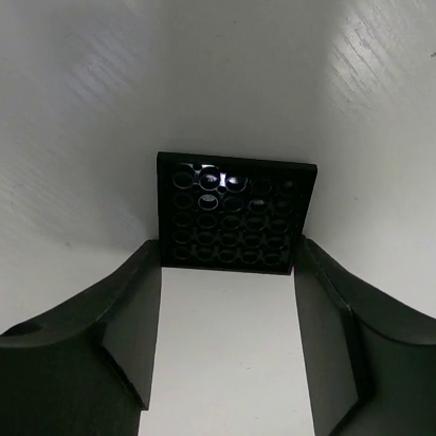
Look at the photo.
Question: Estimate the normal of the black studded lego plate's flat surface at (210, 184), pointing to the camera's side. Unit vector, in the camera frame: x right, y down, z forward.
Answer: (-0.05, 0.65, -0.76)

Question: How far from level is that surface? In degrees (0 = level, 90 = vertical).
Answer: 2°

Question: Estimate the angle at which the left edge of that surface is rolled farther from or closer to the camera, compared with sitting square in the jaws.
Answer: farther by 1°

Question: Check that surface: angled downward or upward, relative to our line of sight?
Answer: down

